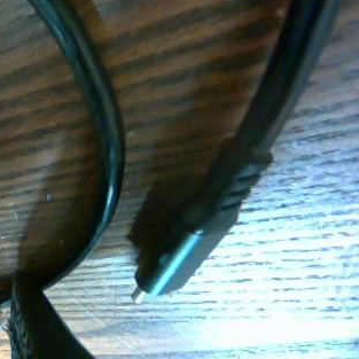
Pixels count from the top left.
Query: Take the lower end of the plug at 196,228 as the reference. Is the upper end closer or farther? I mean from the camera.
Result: Closer.
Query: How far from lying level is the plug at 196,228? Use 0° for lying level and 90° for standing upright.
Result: 3°.
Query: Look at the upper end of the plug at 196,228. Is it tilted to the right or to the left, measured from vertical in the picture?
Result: Right.
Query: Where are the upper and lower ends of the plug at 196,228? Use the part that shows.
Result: 259,148 and 137,303
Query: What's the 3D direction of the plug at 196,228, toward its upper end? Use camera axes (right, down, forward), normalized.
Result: x=0.46, y=-0.75, z=-0.47
